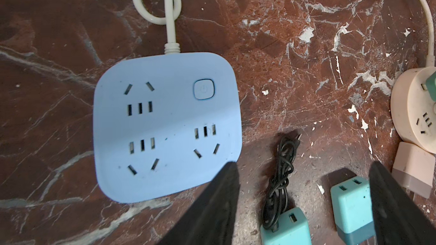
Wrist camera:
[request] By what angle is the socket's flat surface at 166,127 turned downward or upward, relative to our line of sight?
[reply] 6 deg down
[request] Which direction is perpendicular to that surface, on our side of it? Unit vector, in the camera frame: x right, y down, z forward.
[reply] x=0.00, y=0.10, z=-0.99
